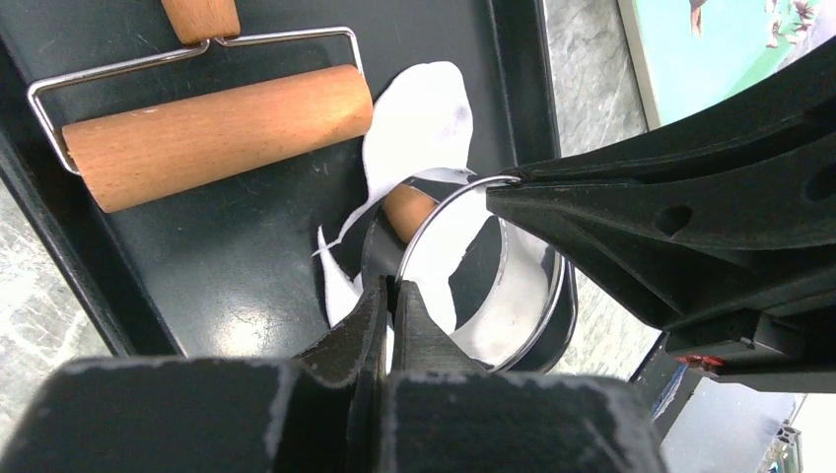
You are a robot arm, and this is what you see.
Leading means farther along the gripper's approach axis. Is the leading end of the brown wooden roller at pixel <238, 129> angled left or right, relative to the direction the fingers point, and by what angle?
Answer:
53 degrees right
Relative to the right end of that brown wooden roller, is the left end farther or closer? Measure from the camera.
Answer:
Closer
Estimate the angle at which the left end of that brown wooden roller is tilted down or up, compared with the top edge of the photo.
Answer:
16 degrees down
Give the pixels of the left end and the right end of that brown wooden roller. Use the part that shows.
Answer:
<81, 175> and <369, 91>
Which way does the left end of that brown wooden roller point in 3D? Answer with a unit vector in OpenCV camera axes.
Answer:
[-0.80, 0.40, -0.45]
